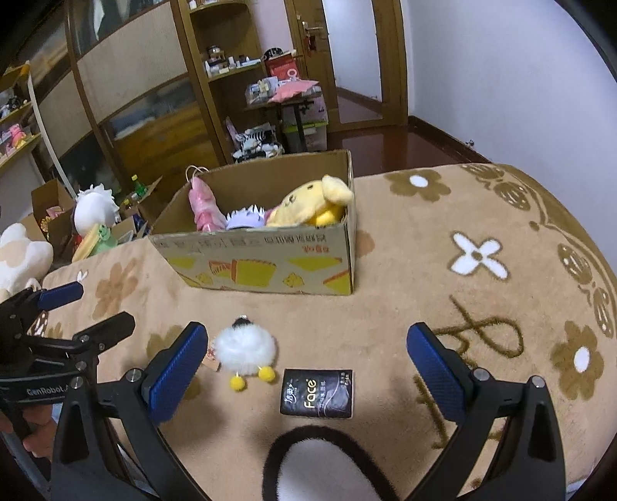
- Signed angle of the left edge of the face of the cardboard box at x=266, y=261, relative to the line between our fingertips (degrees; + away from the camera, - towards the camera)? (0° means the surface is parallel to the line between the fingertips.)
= 8
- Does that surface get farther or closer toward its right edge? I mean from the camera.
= closer
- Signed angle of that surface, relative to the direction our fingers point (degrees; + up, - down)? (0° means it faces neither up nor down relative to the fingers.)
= -37
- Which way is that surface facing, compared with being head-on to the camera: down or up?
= down
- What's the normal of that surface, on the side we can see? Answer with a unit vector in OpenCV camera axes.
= (-0.14, 0.76, -0.63)
